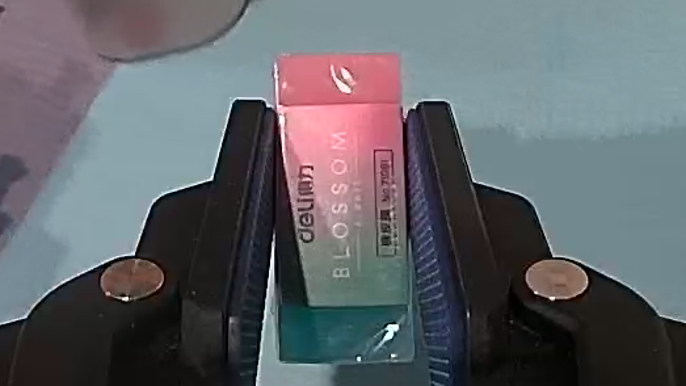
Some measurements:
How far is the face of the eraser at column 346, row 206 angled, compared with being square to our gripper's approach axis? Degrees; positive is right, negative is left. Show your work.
Normal (right, down, forward): [0.02, 0.07, -1.00]
Fingers: [-0.01, -0.56, 0.83]
Result: 1
